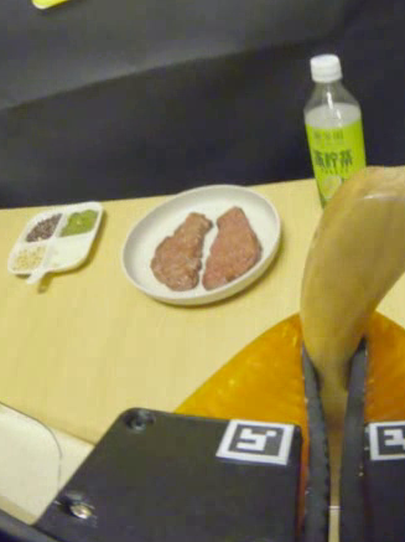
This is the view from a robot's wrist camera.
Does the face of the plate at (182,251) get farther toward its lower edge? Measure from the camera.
no
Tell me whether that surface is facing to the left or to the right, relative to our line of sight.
left
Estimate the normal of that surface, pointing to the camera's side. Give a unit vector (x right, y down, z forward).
x=-0.35, y=-0.63, z=-0.69
